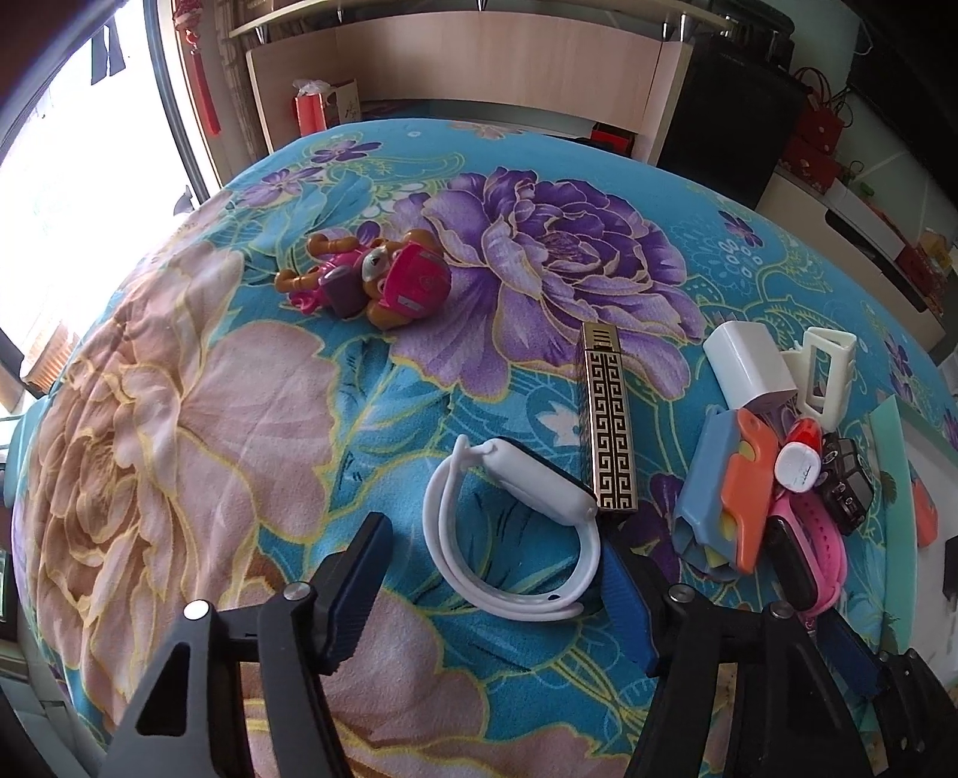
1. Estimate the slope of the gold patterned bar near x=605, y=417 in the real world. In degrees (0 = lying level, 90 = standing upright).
2°.
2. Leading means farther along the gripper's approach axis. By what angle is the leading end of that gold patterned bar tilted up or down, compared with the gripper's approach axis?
46° up.
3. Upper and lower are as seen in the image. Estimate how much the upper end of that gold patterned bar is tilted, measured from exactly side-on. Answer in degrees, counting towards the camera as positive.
-31
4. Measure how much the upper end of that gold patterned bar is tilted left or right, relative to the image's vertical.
4° left.
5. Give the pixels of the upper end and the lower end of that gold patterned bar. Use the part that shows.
x=595, y=321 and x=609, y=513
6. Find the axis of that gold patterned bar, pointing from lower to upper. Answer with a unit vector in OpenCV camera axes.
[0.10, -0.83, 0.55]
